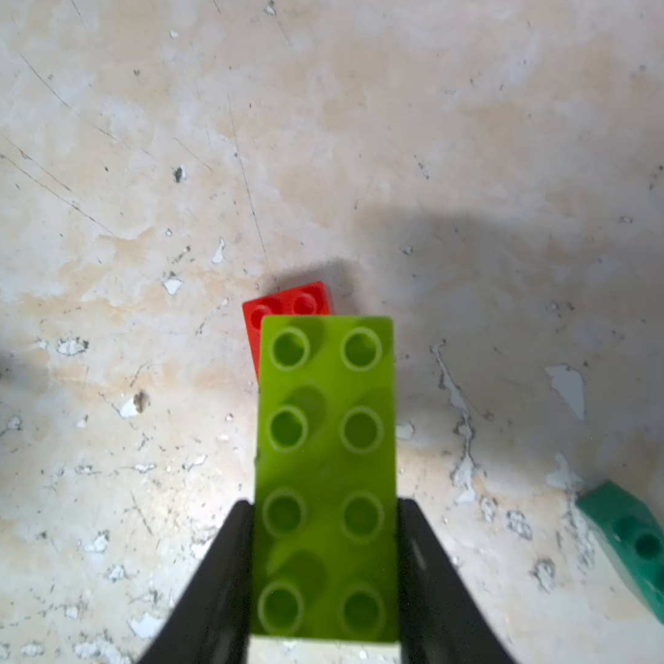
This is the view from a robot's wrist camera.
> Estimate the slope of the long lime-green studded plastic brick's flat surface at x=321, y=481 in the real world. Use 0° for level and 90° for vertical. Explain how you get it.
Normal (right, down, forward): [-0.03, -0.15, -0.99]
Up: [-0.10, 0.01, -0.99]
Result: 10°.
